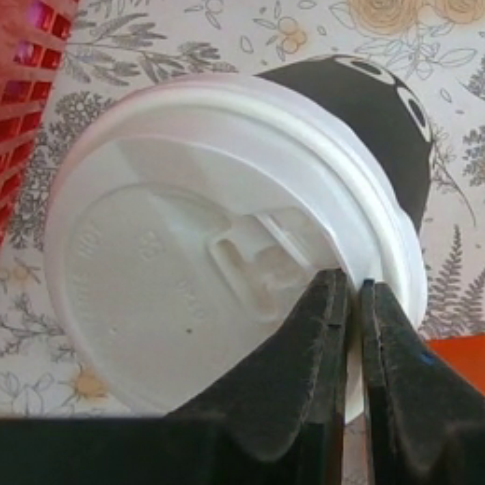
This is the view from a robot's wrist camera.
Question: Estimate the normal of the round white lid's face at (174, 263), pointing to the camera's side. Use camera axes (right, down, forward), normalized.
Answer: (-0.37, 0.45, -0.82)

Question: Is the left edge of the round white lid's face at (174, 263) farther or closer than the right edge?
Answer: farther

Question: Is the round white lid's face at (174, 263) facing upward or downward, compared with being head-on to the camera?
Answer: down

